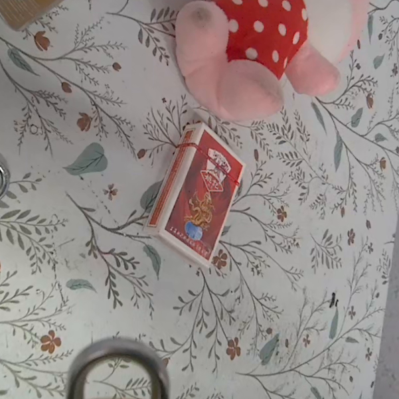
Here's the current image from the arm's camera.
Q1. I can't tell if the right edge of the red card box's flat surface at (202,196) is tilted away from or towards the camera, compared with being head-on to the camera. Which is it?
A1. Away from the camera.

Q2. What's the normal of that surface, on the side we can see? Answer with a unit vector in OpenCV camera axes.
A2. x=0.69, y=0.02, z=-0.72

